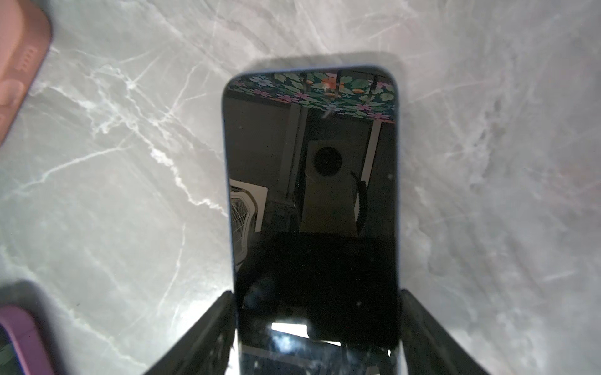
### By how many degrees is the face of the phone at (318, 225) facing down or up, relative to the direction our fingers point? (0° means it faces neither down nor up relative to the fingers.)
29 degrees up

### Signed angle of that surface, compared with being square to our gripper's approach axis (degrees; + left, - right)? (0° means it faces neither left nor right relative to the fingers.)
5

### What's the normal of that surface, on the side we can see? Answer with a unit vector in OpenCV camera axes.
(-0.12, -0.02, -0.99)

